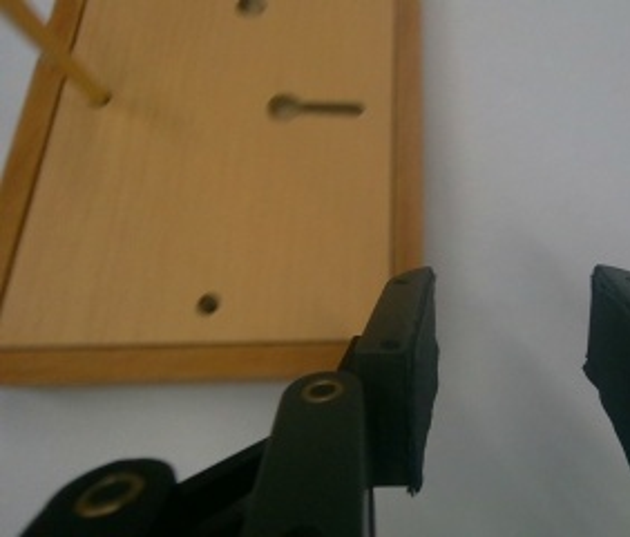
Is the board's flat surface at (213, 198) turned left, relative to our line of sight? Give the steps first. Normal (right, down, forward): (-0.16, -0.30, -0.94)
Result: yes
